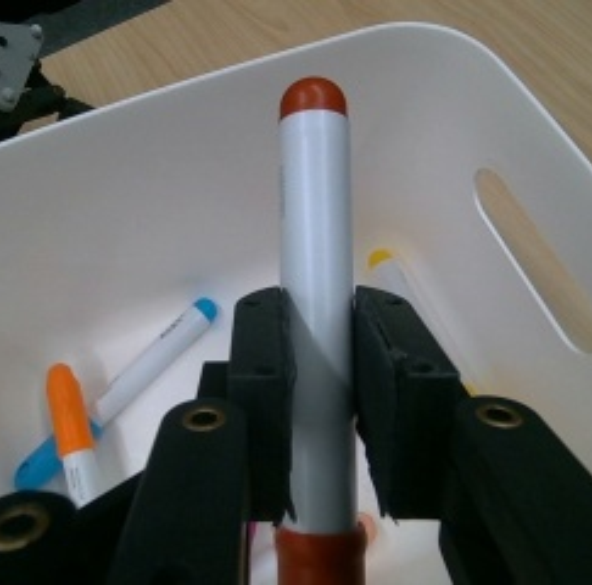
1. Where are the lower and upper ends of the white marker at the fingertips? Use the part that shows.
<326, 533> and <313, 78>
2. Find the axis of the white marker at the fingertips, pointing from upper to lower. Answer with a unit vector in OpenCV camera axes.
(0.02, 0.99, -0.13)
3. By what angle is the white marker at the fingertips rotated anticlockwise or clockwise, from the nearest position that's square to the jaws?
anticlockwise by 1 deg
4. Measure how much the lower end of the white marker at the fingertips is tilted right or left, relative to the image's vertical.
right by 2 deg
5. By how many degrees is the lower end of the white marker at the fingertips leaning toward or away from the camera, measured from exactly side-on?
toward by 7 deg
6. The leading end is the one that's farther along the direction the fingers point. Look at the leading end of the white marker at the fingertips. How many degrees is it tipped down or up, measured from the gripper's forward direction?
up by 65 deg
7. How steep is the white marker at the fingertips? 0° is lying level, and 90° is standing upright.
19 deg
